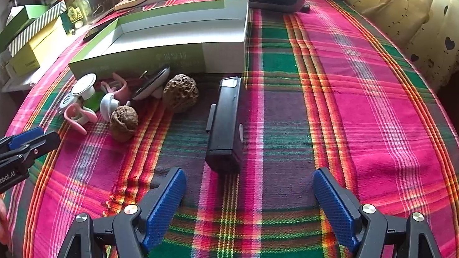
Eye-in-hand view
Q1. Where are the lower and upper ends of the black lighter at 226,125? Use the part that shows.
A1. 223,173 and 230,76

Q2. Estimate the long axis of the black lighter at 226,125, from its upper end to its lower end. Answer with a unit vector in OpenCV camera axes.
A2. [-0.05, 0.84, -0.54]

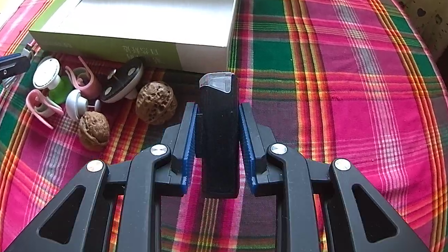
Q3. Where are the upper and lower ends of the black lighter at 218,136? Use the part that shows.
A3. 215,72 and 220,198

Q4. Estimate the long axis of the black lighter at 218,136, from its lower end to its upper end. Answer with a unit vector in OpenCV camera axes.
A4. [-0.04, -1.00, 0.01]

